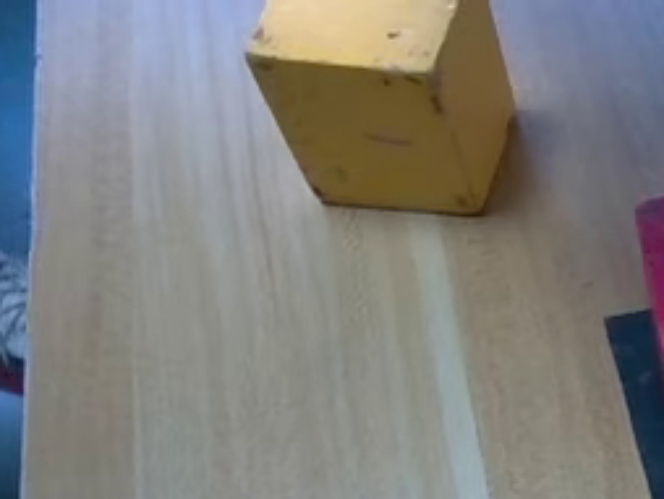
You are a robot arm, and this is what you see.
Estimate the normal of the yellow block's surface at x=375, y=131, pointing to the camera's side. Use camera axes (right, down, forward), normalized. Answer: x=-0.32, y=0.69, z=-0.65
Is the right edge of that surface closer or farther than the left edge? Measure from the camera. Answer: closer
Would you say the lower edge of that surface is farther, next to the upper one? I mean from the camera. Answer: yes
